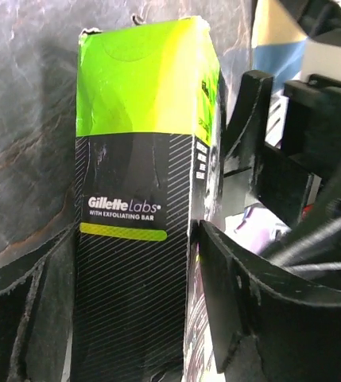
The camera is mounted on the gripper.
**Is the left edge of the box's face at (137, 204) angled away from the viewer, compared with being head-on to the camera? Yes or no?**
yes

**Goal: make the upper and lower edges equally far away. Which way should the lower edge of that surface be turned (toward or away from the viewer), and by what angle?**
turn it 2 degrees toward the viewer

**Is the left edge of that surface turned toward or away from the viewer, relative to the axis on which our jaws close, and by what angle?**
14 degrees away

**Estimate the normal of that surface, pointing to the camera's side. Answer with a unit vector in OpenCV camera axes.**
(-0.17, 0.00, -0.99)

